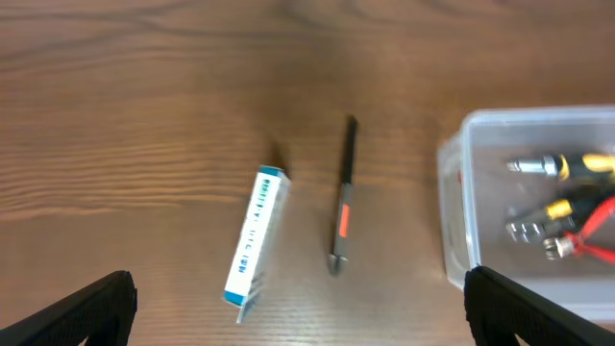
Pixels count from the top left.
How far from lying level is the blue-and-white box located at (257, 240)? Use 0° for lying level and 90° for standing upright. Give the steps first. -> Ends: upper (277, 167); lower (234, 321)
Axis, lower to upper (right, down, forward): [0.25, -0.96, 0.13]
Up: [-0.03, -0.15, -0.99]
Result: 1 degree
